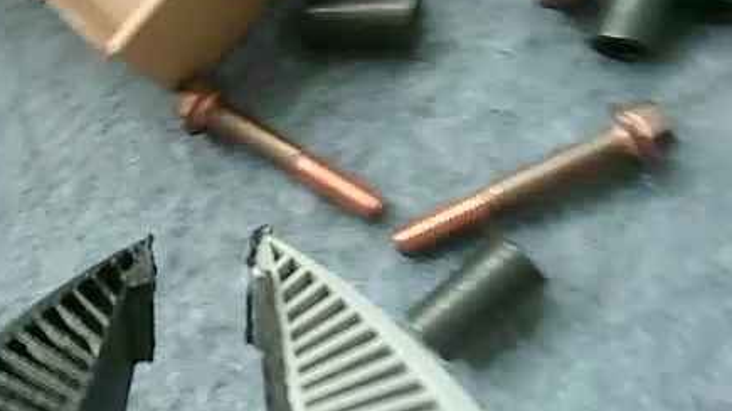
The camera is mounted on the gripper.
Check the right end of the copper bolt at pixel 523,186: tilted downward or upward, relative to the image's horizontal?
Upward.
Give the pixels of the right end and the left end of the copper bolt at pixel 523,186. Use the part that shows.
664,118 and 396,246
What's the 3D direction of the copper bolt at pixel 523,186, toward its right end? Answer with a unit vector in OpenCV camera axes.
x=0.86, y=-0.46, z=-0.22
